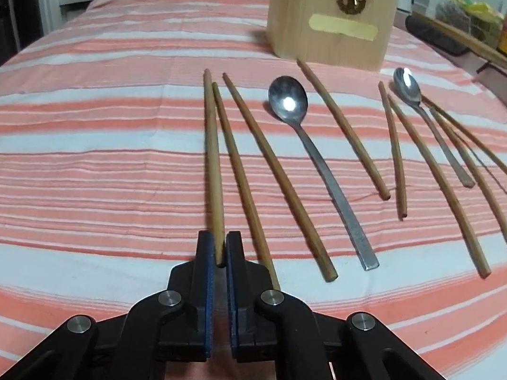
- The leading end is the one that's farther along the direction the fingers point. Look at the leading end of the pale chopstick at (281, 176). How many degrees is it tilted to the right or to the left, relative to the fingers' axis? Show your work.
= Ends: upper (223, 74); lower (333, 280)
Axis, lower to upper (right, down, forward): (-0.29, -0.70, 0.65)
Fingers: (-0.13, -0.34, 0.93)
Result: 13 degrees to the left
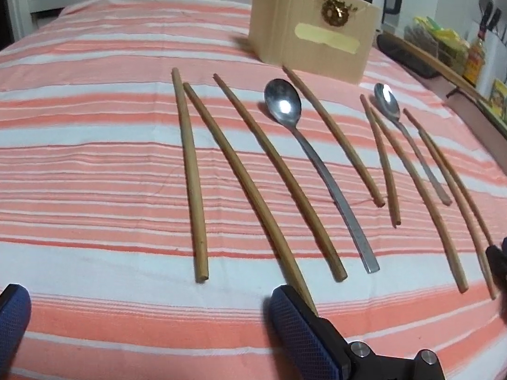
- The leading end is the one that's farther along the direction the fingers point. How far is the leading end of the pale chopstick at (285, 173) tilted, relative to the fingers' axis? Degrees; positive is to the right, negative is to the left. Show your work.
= Ends: upper (214, 74); lower (342, 280)
Axis, lower to upper (right, down, forward): (-0.35, -0.70, 0.63)
Fingers: (-0.36, -0.21, 0.91)
Result: -7
